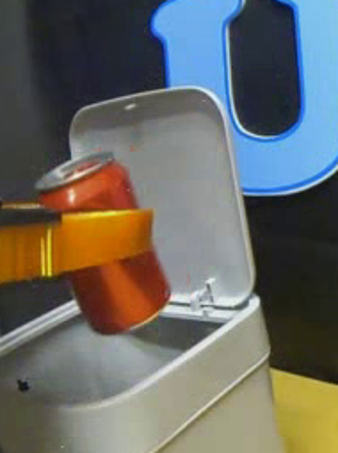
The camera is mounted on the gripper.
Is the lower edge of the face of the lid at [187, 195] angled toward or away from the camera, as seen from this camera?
Away from the camera.
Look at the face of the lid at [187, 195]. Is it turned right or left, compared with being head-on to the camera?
Left.
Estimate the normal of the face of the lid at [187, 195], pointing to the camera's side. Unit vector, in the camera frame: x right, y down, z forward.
x=-0.71, y=0.29, z=-0.64
